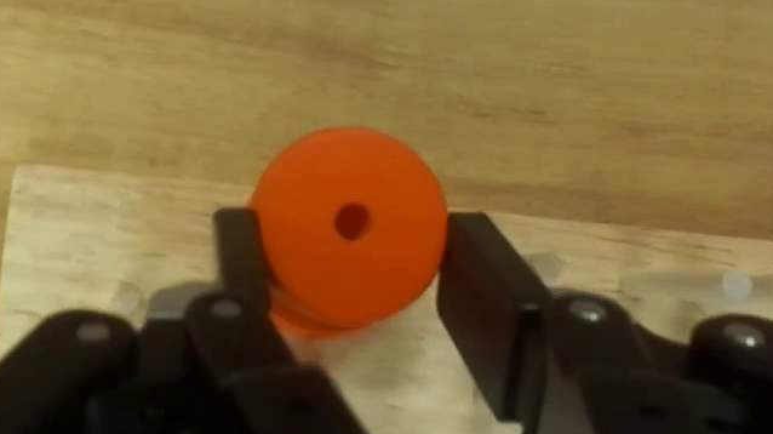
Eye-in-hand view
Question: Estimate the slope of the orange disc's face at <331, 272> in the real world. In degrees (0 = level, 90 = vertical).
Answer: 9°

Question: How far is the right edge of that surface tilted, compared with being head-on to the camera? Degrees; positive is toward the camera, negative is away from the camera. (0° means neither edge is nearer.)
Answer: -5

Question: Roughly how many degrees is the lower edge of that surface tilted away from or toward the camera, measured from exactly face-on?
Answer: 2° toward the camera

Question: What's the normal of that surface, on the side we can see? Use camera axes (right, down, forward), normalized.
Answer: [0.15, -0.09, -0.98]

